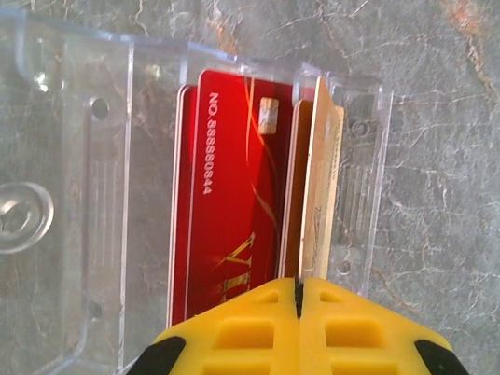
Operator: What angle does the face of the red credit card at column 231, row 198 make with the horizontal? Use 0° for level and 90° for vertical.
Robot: 60 deg
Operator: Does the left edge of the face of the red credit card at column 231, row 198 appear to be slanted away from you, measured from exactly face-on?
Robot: Nope
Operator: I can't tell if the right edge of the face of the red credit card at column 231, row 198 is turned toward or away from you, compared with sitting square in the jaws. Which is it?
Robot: Away
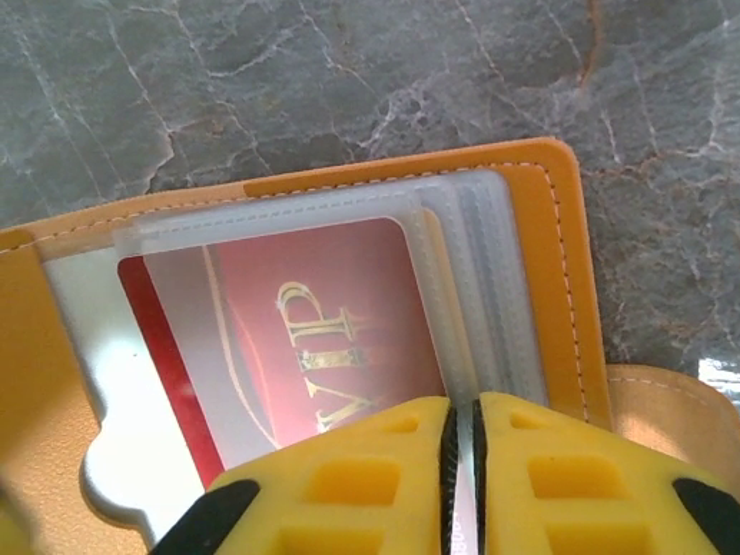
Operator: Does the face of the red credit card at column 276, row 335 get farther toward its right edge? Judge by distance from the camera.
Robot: Nope
